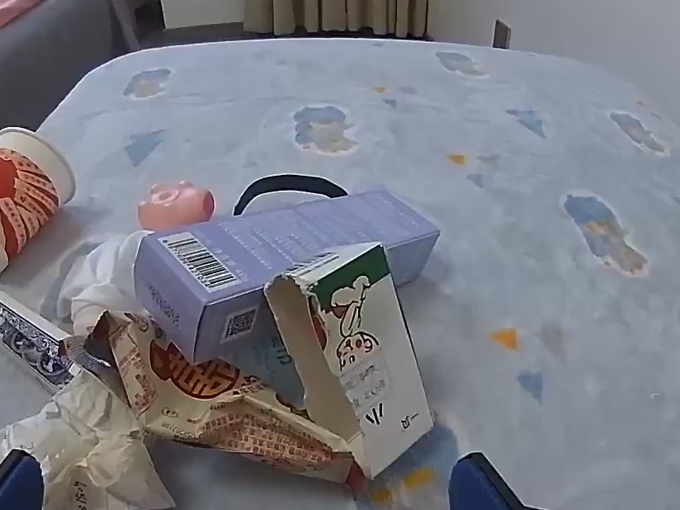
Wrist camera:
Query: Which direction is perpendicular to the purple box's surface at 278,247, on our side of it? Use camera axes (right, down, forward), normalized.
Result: [0.33, -0.80, -0.50]
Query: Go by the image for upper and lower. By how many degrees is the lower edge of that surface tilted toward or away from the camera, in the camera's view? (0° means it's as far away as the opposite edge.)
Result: 57° toward the camera
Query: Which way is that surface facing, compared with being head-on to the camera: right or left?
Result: Right
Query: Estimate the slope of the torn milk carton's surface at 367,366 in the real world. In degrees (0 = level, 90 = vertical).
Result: 55°
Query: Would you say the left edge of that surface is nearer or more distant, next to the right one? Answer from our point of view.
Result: Nearer
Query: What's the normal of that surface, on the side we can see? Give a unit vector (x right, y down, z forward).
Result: [0.64, -0.04, -0.77]
